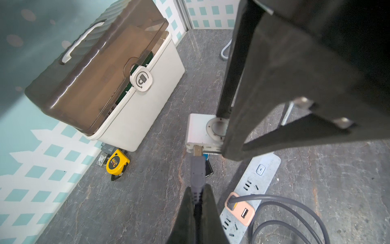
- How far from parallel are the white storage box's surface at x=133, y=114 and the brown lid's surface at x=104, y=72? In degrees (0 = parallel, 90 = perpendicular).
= 15 deg.
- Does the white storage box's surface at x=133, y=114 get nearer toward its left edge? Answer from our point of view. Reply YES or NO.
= YES
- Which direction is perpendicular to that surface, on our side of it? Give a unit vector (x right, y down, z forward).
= (0.84, 0.36, -0.40)
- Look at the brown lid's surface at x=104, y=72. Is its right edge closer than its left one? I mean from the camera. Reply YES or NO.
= NO
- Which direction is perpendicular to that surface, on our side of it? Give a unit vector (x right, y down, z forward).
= (0.75, 0.23, -0.62)
